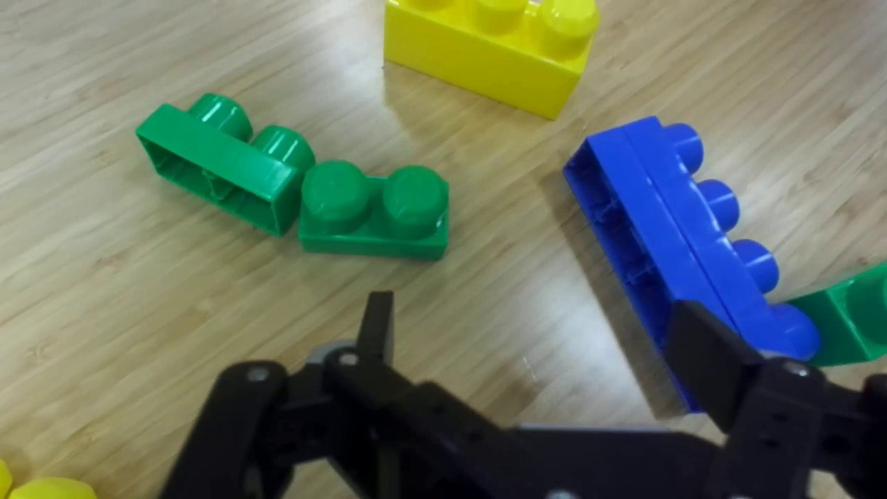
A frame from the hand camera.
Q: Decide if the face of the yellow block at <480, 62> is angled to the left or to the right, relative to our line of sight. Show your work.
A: Normal (right, down, forward): [-0.32, 0.86, -0.39]
Result: to the left
